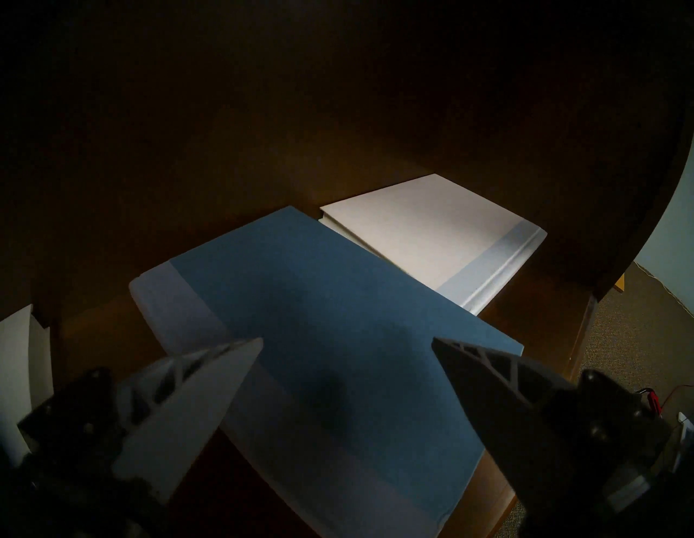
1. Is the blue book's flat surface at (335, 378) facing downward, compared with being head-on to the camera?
No.
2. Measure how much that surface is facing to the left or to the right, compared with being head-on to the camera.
Right by 5°.
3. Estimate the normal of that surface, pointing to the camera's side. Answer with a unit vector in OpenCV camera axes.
(0.11, -0.73, -0.68)
